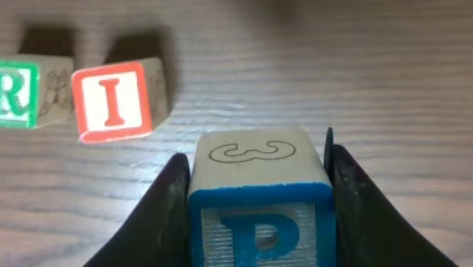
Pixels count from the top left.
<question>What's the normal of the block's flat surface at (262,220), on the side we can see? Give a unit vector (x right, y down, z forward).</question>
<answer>x=0.00, y=0.30, z=-0.95</answer>
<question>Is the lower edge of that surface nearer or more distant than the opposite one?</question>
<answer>more distant</answer>
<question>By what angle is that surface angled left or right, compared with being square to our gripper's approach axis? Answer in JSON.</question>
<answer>{"direction": "right", "degrees": 3}</answer>
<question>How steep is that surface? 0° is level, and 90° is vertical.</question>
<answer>6 degrees</answer>
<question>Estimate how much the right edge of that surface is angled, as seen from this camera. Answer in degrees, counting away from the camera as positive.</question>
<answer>4</answer>
